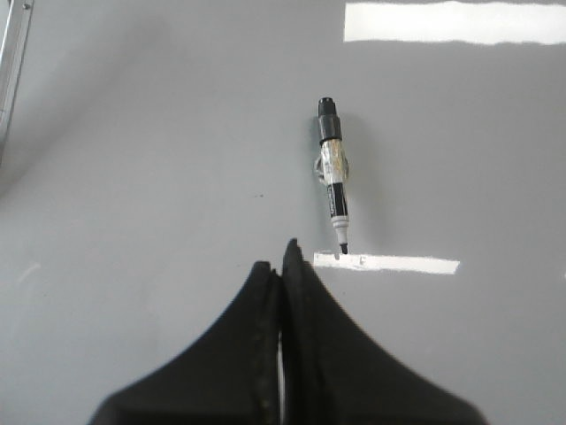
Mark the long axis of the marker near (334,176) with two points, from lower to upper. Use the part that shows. (344,253) and (325,97)
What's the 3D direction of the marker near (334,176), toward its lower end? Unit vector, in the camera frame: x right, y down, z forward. (0.09, 0.98, -0.18)
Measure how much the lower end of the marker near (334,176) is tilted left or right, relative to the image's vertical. 7° right
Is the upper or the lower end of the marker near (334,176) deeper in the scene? Upper
